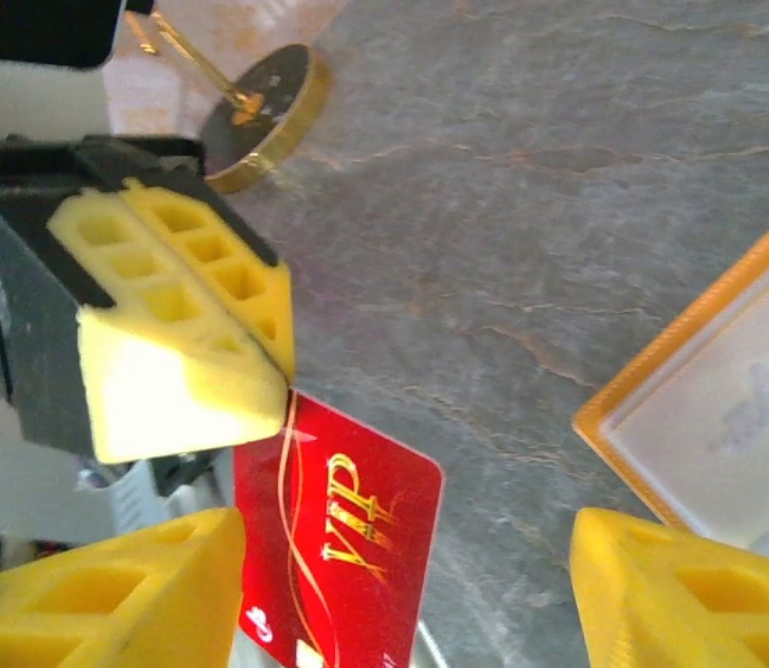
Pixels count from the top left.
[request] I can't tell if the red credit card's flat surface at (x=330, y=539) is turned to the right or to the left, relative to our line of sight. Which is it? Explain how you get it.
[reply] Normal (right, down, forward): x=-0.59, y=0.28, z=-0.76
Result: left
